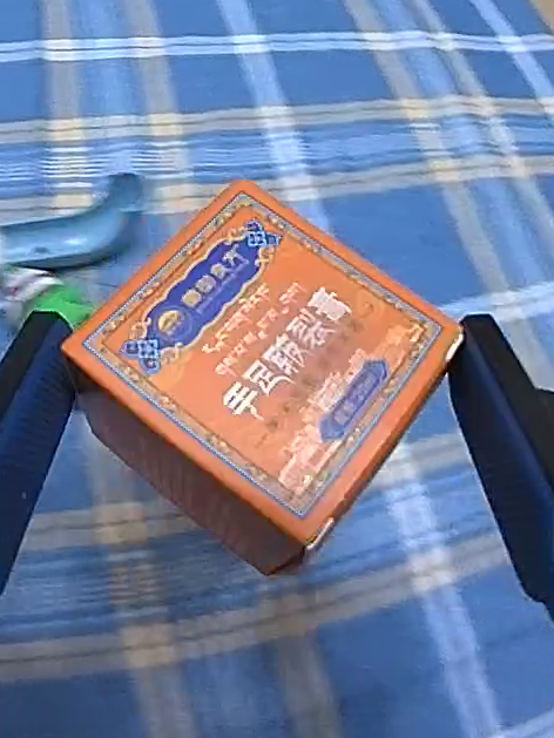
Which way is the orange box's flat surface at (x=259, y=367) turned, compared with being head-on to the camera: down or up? Up.
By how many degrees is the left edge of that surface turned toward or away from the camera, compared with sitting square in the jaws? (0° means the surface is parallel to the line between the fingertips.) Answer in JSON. {"direction": "toward", "degrees": 2}
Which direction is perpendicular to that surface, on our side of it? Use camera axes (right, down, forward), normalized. (0.05, -0.35, -0.94)
